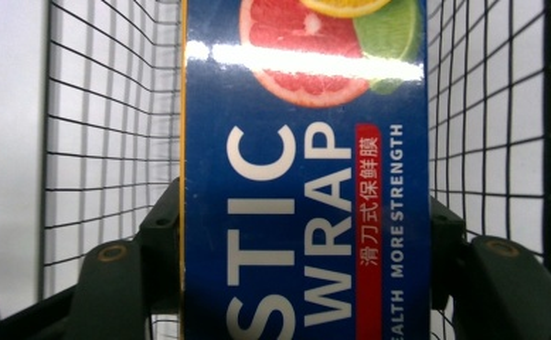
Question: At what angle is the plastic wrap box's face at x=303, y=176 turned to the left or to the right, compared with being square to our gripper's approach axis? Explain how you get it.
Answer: Normal (right, down, forward): (0.02, 0.01, -1.00)
Fingers: (-0.05, -0.31, 0.95)
Result: Left by 2 degrees

